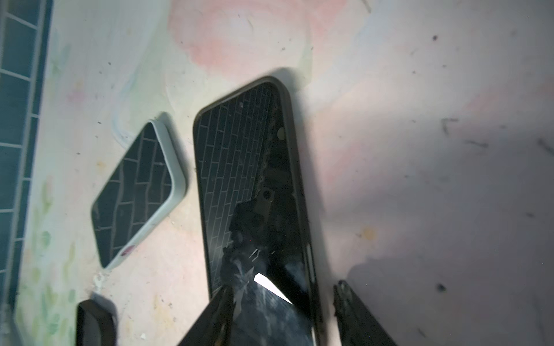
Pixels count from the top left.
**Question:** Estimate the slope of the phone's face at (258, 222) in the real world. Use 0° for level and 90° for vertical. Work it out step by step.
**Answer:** Normal (right, down, forward): (-0.48, -0.05, -0.88)
Up: (-0.49, -0.07, -0.87)
Result: 1°

